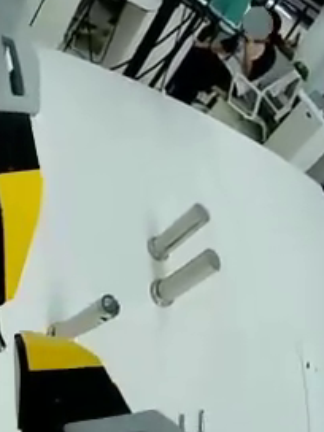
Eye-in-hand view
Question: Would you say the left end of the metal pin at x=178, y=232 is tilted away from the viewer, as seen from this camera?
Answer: Yes

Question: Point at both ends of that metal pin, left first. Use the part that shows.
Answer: x=151, y=254 and x=205, y=208

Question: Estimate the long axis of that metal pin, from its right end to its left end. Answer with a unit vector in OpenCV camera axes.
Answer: [-0.63, 0.55, 0.55]

